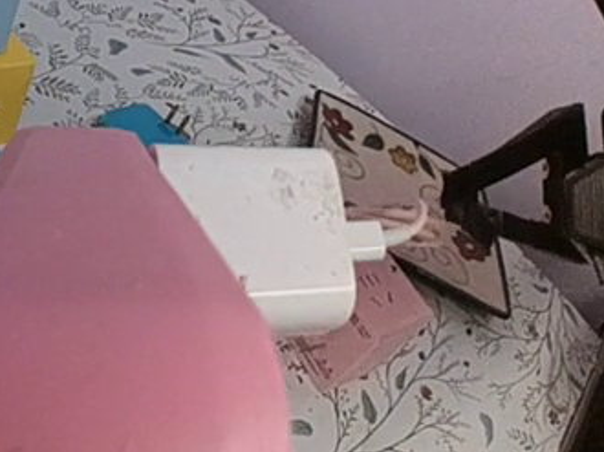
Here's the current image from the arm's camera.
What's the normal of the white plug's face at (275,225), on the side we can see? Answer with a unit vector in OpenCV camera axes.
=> (0.41, -0.33, -0.85)
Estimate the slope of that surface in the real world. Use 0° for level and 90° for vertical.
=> 26°.
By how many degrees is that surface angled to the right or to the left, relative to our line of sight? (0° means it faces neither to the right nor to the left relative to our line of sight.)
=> To the right by 23°.
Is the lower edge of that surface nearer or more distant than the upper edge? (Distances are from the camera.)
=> Nearer.
